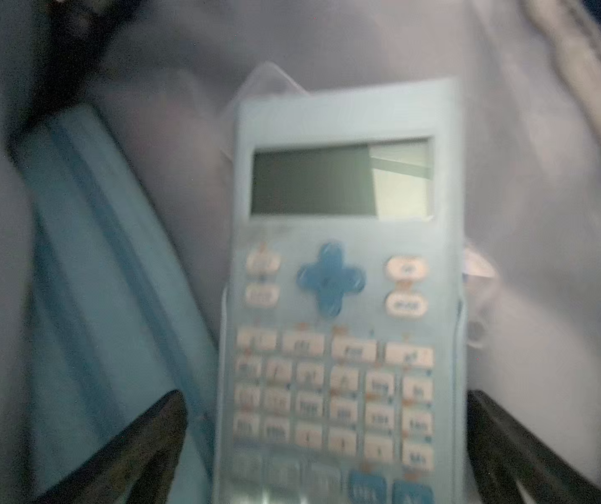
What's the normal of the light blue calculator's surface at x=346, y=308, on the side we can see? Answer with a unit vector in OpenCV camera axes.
(-0.35, -0.05, -0.94)
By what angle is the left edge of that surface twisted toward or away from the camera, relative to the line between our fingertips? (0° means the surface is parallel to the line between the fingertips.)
away by 15°
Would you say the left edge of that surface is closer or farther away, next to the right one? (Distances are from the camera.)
farther away
